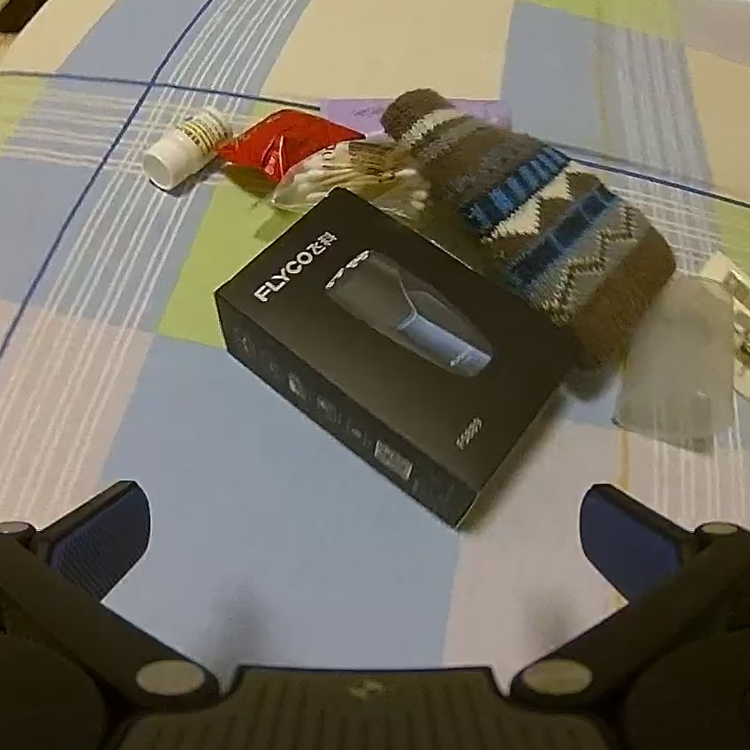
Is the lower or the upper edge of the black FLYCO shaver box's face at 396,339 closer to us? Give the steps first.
Normal (right, down, forward): x=0.08, y=-0.47, z=-0.88
Result: lower
